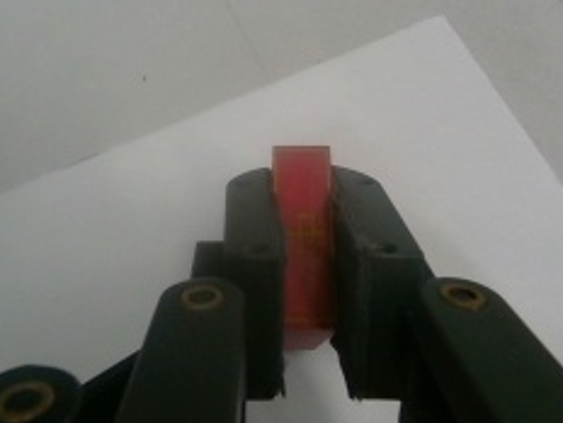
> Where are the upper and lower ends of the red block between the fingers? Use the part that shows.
[300, 146] and [313, 348]
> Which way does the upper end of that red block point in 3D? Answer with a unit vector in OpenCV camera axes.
[-0.04, -0.94, 0.35]
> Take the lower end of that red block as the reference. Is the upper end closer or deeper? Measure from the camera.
Deeper.
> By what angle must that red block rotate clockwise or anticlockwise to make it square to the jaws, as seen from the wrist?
Turn it clockwise by 2°.
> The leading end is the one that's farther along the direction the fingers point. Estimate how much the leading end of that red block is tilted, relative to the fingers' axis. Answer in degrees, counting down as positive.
-49
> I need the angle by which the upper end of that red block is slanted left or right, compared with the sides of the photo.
Left by 4°.
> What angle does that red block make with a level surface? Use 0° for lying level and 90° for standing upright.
2°.
